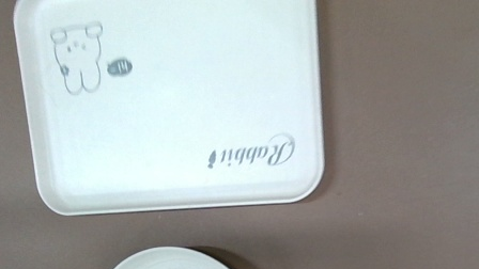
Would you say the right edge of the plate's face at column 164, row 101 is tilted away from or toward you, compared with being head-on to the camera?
Toward me.
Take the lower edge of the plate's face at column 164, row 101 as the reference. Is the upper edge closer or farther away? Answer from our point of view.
Farther away.
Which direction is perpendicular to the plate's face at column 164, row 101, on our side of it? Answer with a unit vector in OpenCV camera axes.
[-0.44, -0.13, -0.89]
